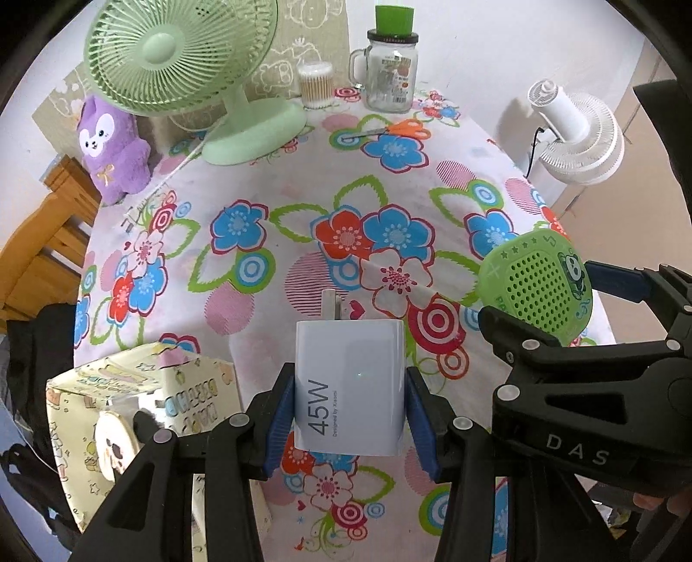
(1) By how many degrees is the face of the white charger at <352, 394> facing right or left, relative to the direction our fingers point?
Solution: left by 14°
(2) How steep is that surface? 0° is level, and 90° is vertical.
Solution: 10°
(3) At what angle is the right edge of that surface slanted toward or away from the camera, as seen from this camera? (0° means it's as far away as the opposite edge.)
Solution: toward by 11°
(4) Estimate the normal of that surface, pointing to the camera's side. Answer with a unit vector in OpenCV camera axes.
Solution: (-0.21, -0.34, -0.92)
